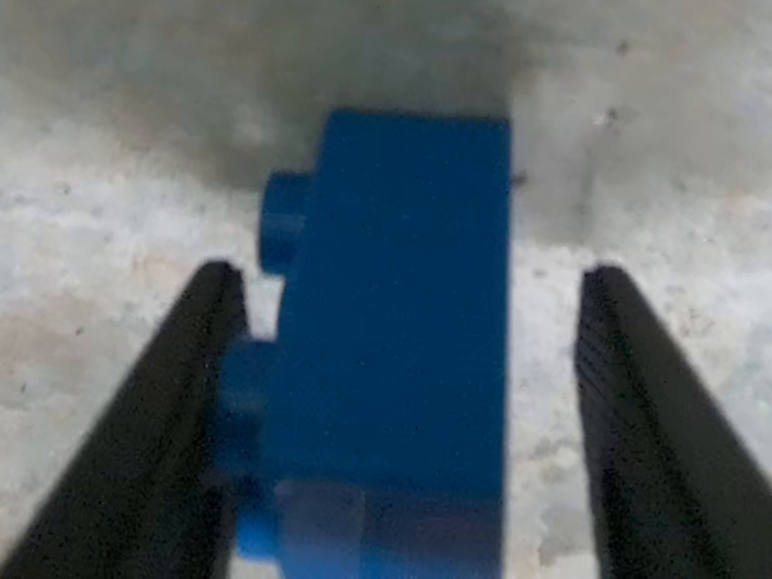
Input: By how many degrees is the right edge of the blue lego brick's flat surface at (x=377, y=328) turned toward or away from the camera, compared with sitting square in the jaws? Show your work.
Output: Normal (right, down, forward): [0.00, -0.51, -0.86]
Line between the fingertips: [1.00, 0.00, -0.02]
Result: away by 1 degree
